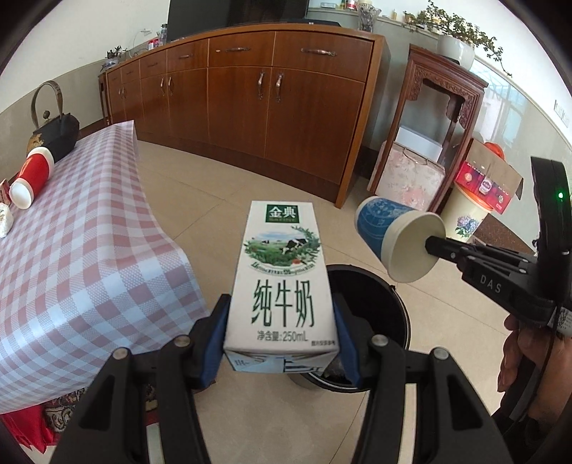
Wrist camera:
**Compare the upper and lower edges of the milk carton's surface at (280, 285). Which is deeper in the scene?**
upper

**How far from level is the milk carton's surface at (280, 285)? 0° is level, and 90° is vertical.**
7 deg

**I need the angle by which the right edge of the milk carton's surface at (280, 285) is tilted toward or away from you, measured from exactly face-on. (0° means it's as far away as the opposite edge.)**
away by 4 deg

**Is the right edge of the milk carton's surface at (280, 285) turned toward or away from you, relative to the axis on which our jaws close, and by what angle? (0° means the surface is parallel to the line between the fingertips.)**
away by 2 deg

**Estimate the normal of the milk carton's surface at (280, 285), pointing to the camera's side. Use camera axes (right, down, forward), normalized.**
[0.07, -0.79, -0.61]

